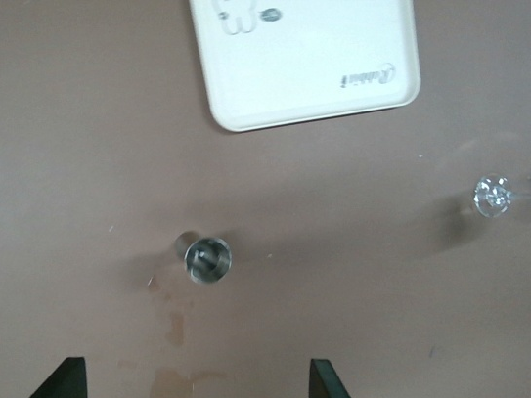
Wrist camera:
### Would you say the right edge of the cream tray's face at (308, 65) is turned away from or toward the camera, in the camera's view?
Away from the camera

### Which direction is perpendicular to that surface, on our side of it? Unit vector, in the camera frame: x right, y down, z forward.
[0.34, -0.02, -0.94]

